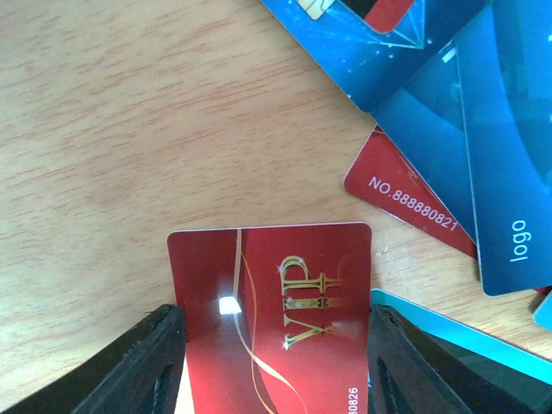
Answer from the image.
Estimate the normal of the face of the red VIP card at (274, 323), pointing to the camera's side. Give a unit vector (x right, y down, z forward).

x=0.00, y=0.27, z=-0.96

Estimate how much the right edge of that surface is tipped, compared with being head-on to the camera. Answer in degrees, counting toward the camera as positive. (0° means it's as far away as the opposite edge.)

1

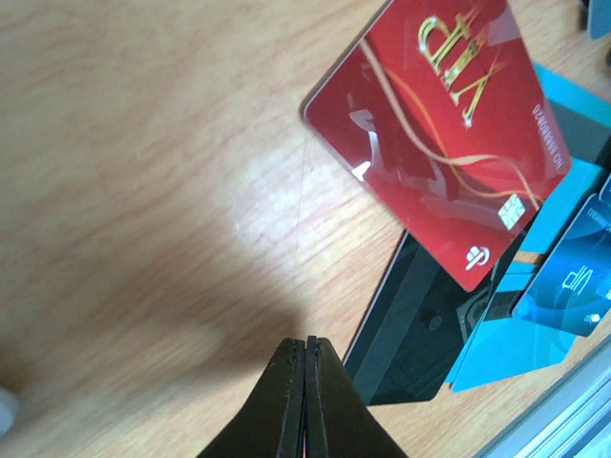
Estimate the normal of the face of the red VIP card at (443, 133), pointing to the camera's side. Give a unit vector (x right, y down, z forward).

x=0.43, y=0.38, z=-0.82

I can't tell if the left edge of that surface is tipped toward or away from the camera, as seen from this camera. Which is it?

Toward

